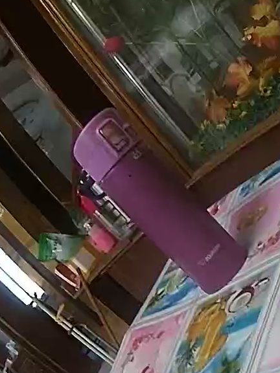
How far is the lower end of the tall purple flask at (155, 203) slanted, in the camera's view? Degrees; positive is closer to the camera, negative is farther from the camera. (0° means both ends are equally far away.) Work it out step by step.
Ends: lower (230, 279); upper (85, 125)
Axis, upper to lower (right, down, forward): x=0.70, y=0.71, z=0.06
Result: -8
